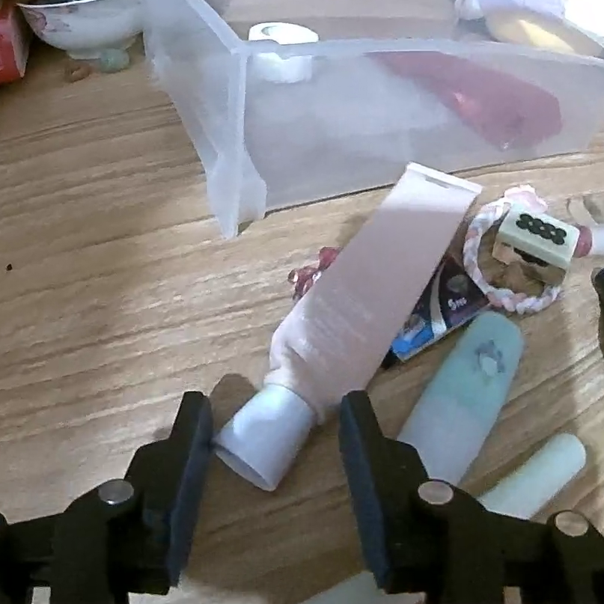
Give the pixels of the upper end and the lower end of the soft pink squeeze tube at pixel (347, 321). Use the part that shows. (447, 164) and (239, 474)
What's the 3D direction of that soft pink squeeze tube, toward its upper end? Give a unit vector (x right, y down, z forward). x=0.53, y=-0.68, z=0.51
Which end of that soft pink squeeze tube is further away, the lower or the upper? the upper end
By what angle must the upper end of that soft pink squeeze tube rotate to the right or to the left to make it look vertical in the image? turn it to the left by 34°
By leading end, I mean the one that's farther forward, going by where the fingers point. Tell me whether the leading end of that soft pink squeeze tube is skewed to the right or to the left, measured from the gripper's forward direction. to the right
